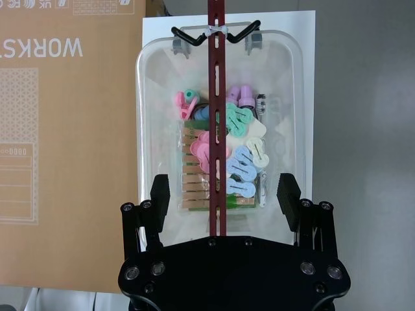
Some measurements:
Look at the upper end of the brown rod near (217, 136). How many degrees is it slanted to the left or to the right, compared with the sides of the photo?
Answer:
0 deg
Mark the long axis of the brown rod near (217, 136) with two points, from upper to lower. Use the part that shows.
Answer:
(217, 32) and (218, 235)
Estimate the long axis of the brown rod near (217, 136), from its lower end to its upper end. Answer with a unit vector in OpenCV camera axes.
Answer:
(-0.01, -1.00, -0.01)
